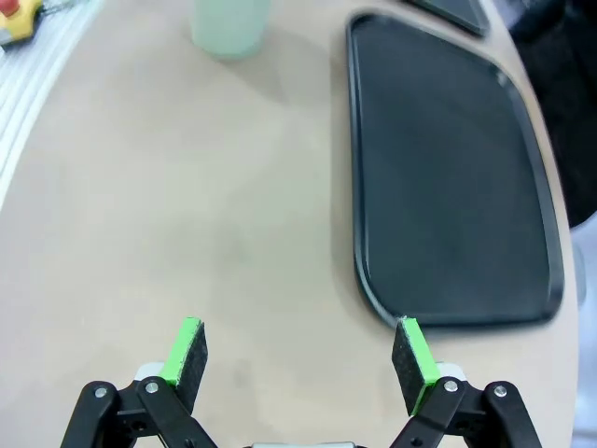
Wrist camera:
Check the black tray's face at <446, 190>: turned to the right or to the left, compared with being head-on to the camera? to the right
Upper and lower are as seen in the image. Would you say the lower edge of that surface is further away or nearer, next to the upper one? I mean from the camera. nearer
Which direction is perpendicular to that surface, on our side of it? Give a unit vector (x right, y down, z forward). (0.25, -0.30, -0.92)
